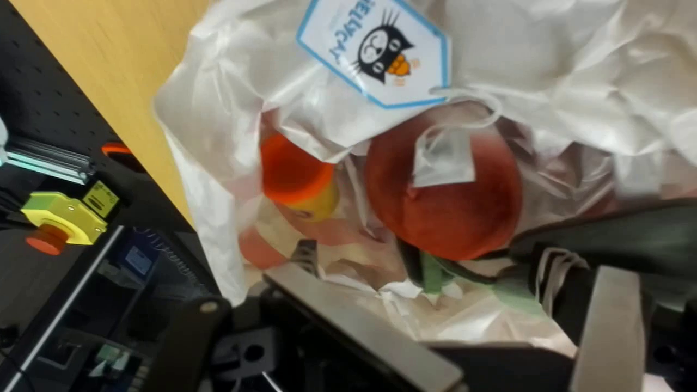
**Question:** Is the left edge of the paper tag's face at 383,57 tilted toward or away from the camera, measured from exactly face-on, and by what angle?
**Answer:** away by 15°

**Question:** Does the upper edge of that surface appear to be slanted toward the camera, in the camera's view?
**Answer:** yep

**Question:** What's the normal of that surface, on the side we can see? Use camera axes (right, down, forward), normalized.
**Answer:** x=-0.29, y=0.70, z=-0.66

